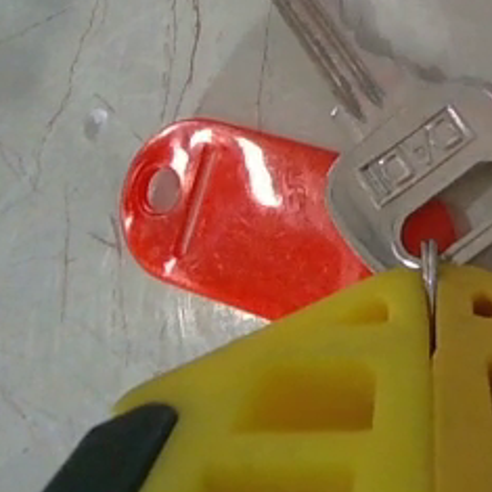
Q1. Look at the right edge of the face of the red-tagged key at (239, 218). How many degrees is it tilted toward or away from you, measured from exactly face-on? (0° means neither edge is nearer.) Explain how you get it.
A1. Normal (right, down, forward): (-0.53, -0.08, -0.85)
Result: 32° toward

